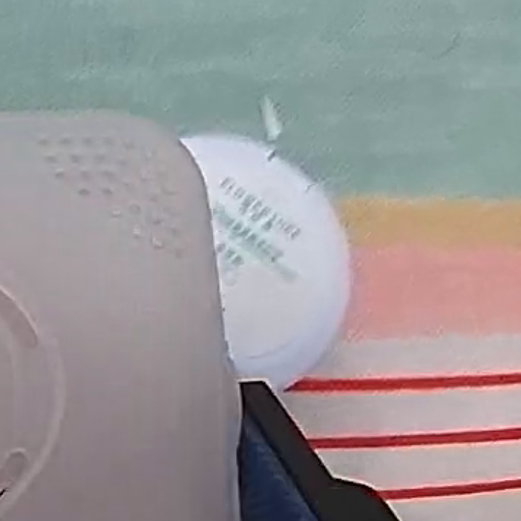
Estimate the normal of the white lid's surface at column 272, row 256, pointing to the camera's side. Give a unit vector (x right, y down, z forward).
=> x=0.29, y=-0.25, z=-0.93
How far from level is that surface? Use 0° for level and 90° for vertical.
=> 4 deg
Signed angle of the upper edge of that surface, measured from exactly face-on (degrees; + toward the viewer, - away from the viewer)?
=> -15
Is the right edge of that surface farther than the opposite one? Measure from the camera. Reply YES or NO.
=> YES
